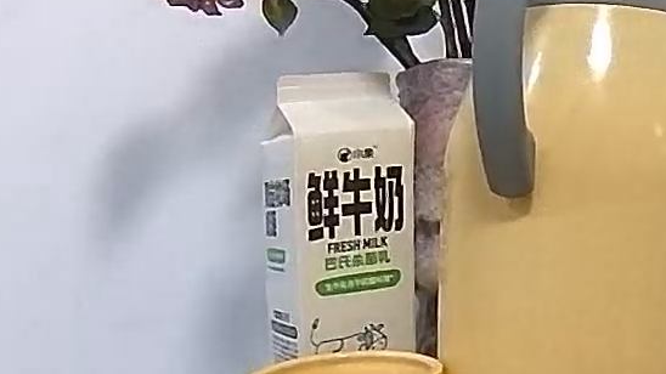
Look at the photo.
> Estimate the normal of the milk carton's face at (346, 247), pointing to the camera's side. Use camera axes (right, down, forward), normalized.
x=0.29, y=-0.03, z=-0.96
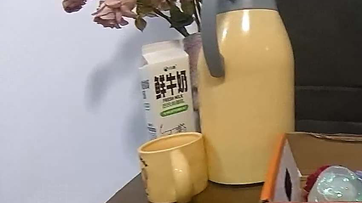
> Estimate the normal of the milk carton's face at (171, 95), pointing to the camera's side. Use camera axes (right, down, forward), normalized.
x=0.30, y=0.02, z=-0.95
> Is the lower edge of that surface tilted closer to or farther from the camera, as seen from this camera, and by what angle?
0 degrees
